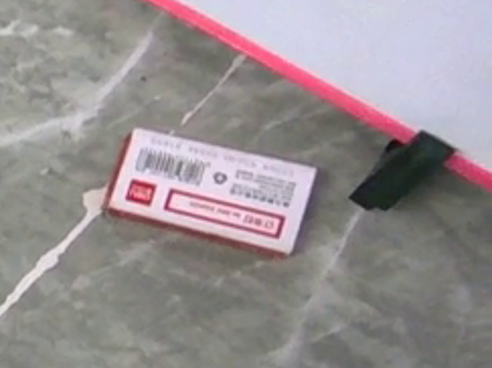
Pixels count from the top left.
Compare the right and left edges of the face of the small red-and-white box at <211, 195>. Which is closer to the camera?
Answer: The left edge.
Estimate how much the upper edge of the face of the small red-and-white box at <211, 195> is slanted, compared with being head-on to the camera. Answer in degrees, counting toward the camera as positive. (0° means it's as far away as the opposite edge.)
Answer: -15
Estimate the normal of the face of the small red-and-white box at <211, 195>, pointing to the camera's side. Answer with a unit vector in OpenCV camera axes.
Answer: x=0.22, y=-0.27, z=-0.94
